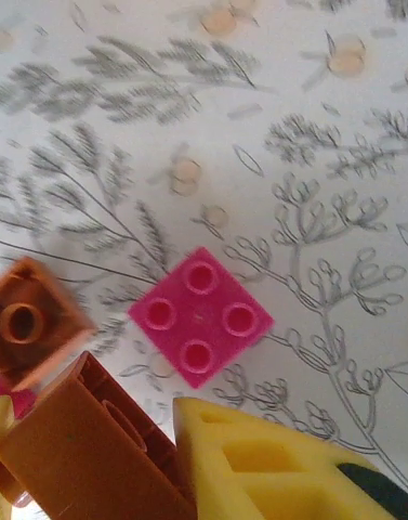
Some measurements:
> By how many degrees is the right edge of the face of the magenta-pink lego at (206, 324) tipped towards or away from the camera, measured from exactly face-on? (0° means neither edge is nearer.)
2° away
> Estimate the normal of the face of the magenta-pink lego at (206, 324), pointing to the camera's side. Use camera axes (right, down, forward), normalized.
[0.03, -0.16, -0.99]
